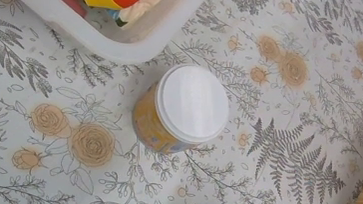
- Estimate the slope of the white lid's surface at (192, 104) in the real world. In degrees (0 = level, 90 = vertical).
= 1 degree
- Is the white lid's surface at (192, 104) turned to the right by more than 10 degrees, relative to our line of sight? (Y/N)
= Y
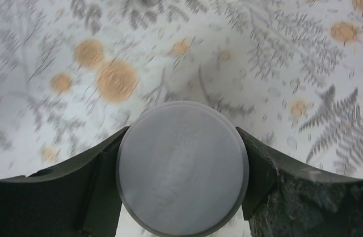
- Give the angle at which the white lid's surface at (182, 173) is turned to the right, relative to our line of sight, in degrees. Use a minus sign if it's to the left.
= -3
